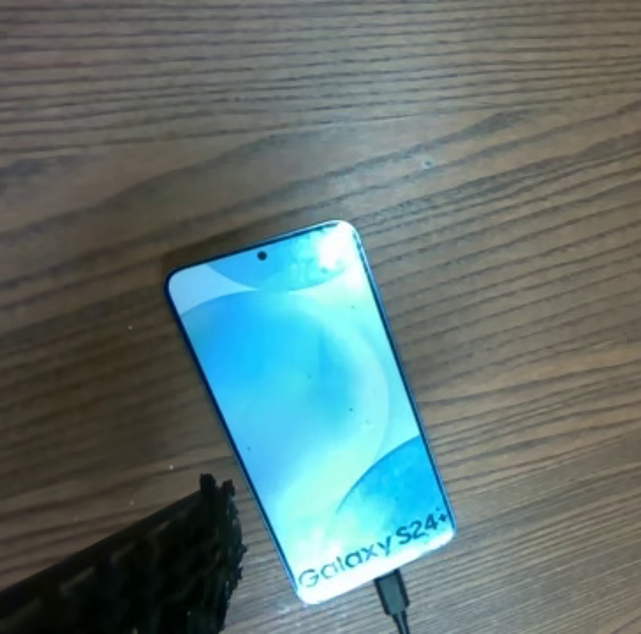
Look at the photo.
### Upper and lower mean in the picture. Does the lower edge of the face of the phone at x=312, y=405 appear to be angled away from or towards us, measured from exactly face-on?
Away

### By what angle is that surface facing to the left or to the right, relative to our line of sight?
2 deg right

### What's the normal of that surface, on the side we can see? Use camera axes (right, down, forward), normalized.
[0.03, 0.17, -0.99]

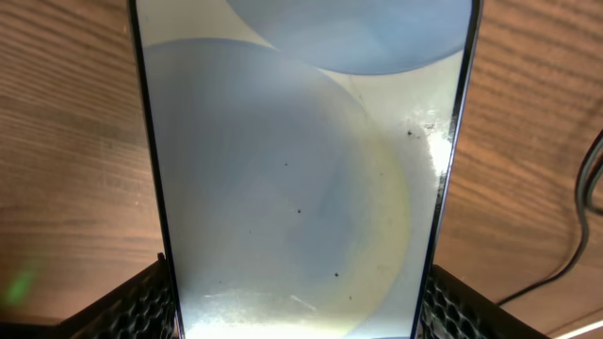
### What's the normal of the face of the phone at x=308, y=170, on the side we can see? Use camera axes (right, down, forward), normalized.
[0.01, 0.38, -0.93]

